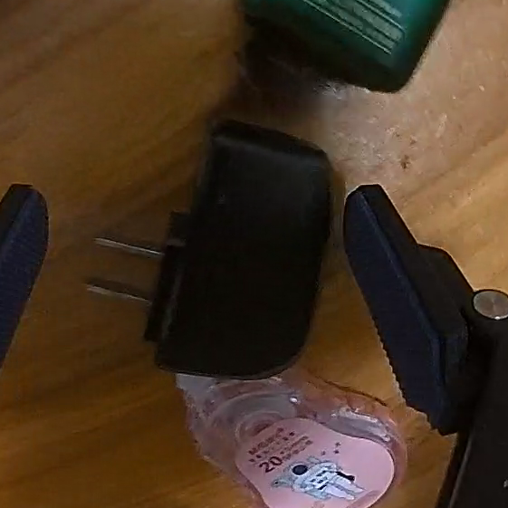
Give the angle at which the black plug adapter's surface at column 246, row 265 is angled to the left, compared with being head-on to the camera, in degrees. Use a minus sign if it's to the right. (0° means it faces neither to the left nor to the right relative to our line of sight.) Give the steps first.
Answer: Normal (right, down, forward): [0.08, 0.32, -0.94]
Result: -4
